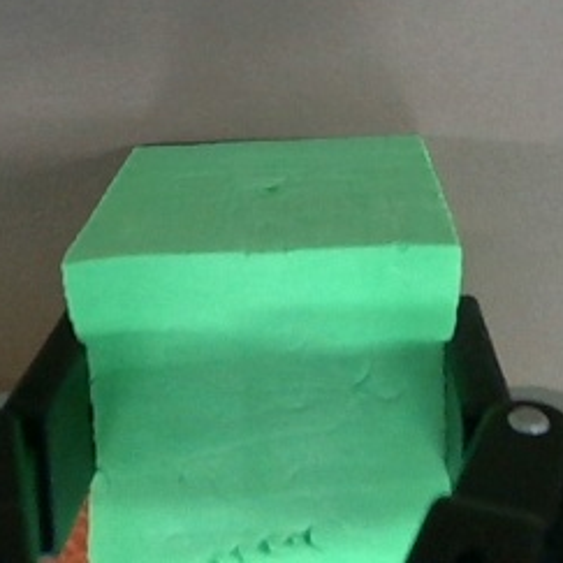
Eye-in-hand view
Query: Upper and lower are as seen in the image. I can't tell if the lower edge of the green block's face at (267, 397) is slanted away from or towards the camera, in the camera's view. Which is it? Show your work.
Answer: Normal (right, down, forward): [-0.07, 0.39, -0.92]
Result: Away.
